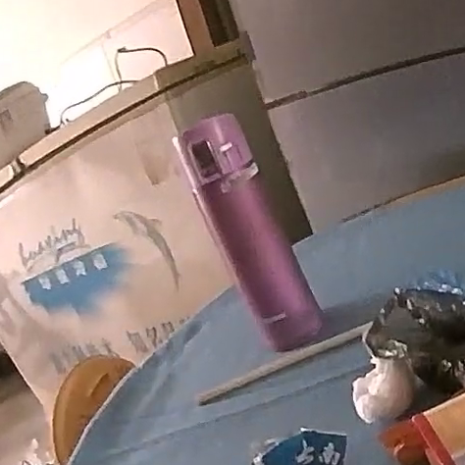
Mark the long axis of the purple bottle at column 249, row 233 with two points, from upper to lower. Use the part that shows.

column 203, row 119 and column 301, row 346

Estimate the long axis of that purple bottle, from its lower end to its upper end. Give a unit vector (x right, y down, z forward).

(-0.41, -0.87, -0.26)

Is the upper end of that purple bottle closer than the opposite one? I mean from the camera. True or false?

True.

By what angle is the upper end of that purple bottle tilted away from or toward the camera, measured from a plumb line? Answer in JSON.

{"direction": "away", "degrees": 1}

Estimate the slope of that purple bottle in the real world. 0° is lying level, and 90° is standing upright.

89 degrees.

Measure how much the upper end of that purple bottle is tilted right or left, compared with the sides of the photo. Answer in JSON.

{"direction": "left", "degrees": 23}

